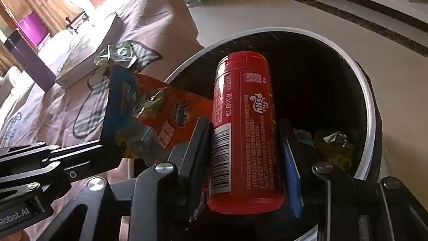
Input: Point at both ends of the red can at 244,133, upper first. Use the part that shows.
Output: 240,52 and 248,214
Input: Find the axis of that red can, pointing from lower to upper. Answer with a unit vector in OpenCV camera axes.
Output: x=0.03, y=-0.89, z=0.46
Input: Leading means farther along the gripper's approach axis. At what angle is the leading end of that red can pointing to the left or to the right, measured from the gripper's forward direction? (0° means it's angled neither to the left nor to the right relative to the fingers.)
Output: to the left by 3 degrees
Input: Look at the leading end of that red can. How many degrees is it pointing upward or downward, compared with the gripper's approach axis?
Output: upward by 34 degrees
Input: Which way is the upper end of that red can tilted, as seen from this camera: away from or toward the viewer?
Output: away from the viewer
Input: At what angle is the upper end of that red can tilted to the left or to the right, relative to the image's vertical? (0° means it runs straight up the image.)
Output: to the left by 3 degrees
